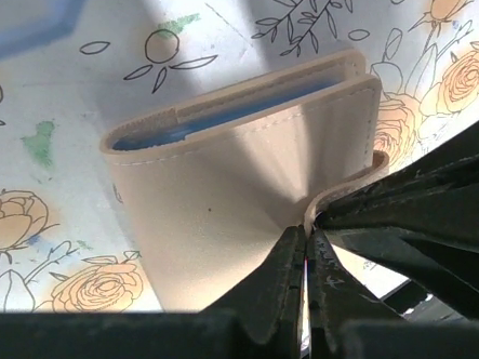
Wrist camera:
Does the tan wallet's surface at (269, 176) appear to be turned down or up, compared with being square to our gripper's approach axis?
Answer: up
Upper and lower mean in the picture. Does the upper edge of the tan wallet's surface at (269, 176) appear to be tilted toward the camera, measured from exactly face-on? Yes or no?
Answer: yes
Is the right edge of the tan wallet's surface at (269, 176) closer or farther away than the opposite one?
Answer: farther away
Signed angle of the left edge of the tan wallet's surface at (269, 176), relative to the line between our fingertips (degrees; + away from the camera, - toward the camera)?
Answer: -32
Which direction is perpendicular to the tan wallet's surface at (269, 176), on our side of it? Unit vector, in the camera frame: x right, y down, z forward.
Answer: x=0.43, y=0.55, z=-0.72
